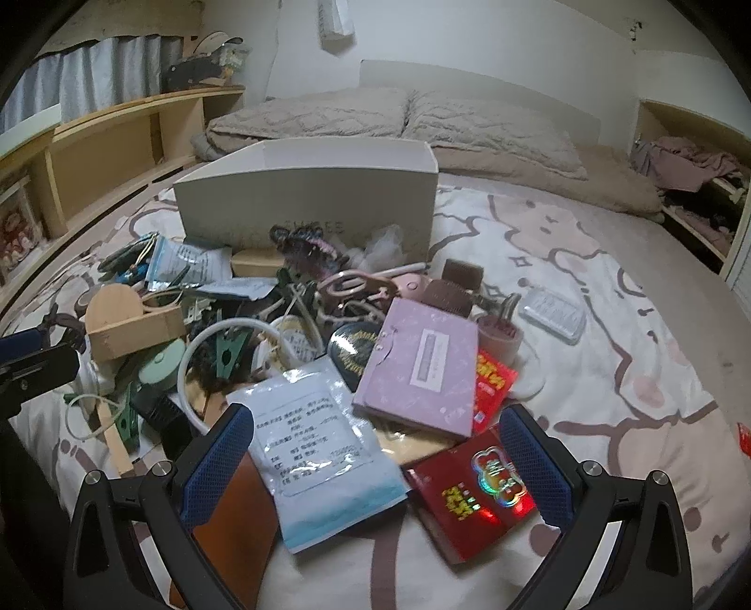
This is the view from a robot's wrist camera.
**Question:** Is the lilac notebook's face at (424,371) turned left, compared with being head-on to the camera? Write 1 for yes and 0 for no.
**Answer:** 0

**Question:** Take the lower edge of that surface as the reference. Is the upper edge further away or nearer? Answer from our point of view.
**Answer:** further away

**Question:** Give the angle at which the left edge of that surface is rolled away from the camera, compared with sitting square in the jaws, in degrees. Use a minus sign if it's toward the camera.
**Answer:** -5

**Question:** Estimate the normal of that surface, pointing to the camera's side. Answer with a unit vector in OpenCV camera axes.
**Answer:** x=0.09, y=-0.75, z=-0.65

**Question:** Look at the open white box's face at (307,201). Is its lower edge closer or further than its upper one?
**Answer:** further

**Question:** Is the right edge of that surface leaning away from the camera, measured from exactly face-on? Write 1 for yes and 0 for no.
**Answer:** 0

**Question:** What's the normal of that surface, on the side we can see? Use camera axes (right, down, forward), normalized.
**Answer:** x=-0.11, y=0.64, z=-0.76

